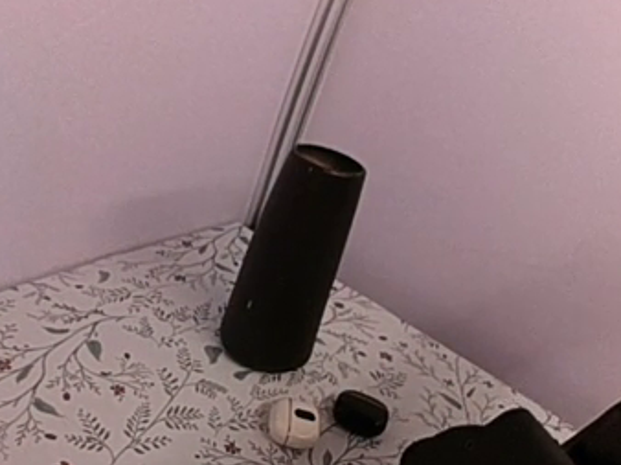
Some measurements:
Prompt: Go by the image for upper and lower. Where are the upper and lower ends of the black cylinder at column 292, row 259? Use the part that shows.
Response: column 333, row 150 and column 255, row 370

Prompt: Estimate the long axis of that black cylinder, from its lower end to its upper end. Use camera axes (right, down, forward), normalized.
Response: x=0.32, y=-0.89, z=-0.33

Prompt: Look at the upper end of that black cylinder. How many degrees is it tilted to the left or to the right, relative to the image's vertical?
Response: 19° right.

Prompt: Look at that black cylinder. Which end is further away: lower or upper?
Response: Lower.

